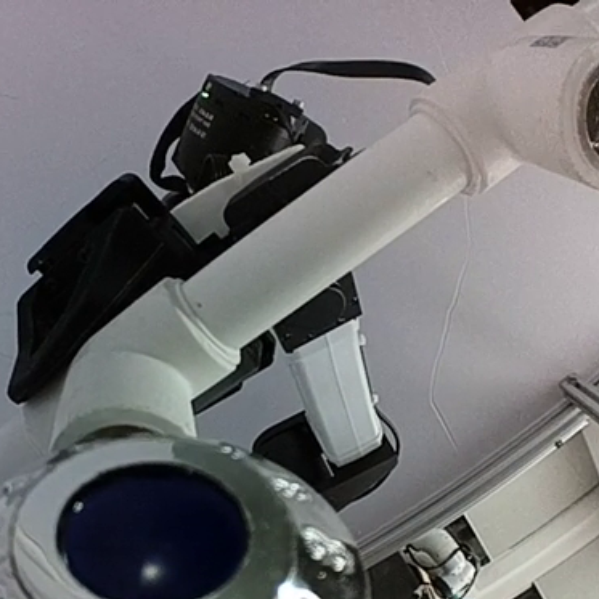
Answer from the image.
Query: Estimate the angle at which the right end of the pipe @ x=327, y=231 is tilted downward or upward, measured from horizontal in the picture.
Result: Upward by 35 degrees.
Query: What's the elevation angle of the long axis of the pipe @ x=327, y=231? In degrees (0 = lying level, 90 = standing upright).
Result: 86 degrees.
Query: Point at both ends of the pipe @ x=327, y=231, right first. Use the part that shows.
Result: x=455, y=142 and x=201, y=322
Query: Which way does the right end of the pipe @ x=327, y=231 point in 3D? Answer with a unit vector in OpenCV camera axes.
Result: [0.82, -0.57, -0.09]
